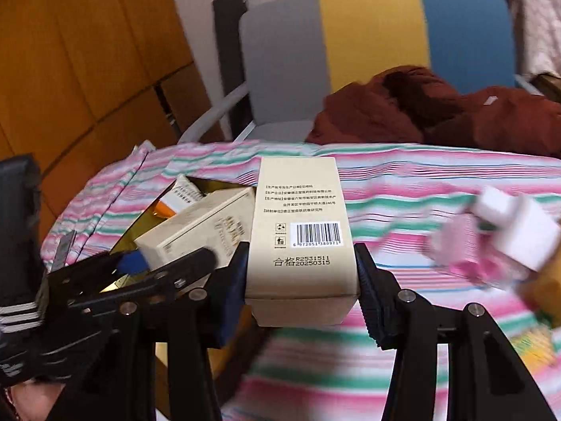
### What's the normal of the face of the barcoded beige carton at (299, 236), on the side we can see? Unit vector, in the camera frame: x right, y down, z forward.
[-0.09, -0.63, -0.77]

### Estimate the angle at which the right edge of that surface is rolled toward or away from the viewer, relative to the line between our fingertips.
Toward by 2 deg.

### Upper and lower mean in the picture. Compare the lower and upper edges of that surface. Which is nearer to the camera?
Lower.

